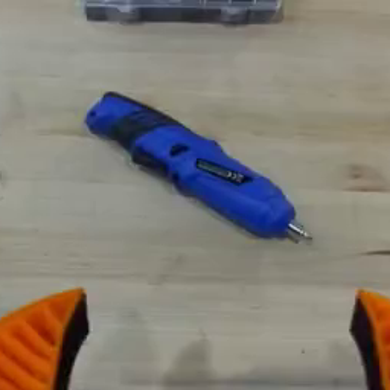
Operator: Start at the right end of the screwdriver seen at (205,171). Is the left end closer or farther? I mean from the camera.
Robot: farther
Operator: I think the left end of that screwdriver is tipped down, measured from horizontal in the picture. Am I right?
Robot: no
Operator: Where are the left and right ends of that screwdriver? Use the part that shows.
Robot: (96,99) and (309,241)
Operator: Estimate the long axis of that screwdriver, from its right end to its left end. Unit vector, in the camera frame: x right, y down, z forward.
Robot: [-0.82, -0.54, 0.20]
